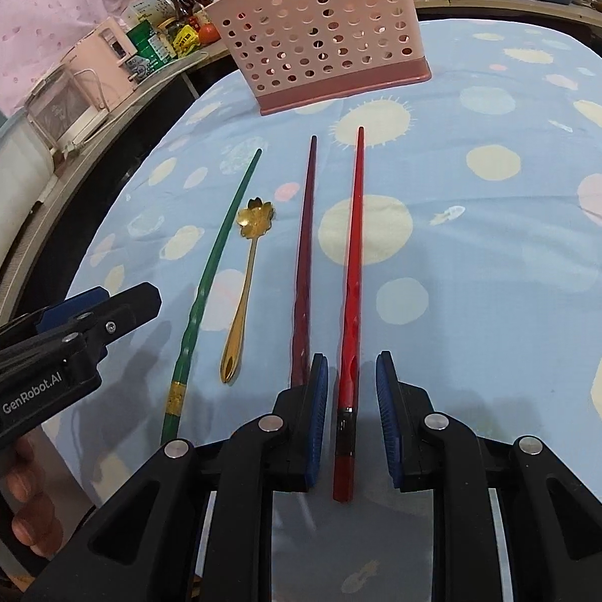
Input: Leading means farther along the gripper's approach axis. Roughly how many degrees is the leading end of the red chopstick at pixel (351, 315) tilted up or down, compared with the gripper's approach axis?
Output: Up by 45 degrees
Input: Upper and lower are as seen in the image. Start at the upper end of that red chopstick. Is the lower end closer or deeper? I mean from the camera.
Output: Closer
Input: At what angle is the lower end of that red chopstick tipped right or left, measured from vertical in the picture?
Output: Left by 3 degrees
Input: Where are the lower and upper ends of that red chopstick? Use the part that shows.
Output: (341, 502) and (361, 126)
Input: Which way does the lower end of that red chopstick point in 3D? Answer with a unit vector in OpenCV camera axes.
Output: (-0.12, 0.89, -0.45)
